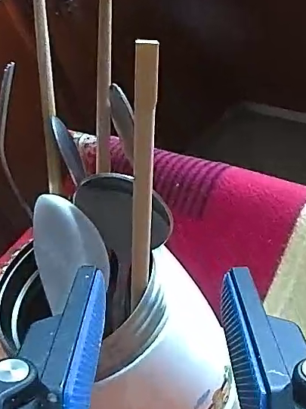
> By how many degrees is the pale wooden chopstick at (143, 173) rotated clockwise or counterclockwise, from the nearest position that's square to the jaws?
clockwise by 2°
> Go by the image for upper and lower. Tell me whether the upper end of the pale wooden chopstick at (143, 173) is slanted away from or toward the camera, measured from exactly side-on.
toward
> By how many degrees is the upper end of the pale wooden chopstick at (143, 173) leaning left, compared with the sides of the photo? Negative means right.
-2
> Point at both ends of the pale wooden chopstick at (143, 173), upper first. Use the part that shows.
(147, 40) and (139, 307)
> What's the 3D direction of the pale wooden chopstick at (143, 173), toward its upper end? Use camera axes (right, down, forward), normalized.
[0.03, -0.89, -0.45]
